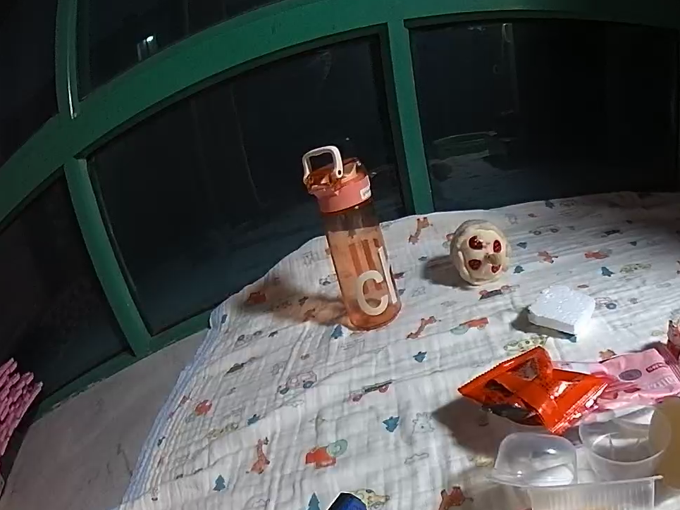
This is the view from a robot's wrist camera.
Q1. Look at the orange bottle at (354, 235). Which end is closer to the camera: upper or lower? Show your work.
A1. Ends: upper (333, 142); lower (380, 327)
Axis, lower to upper (right, down, forward): [-0.29, -0.92, -0.28]
Result: Upper

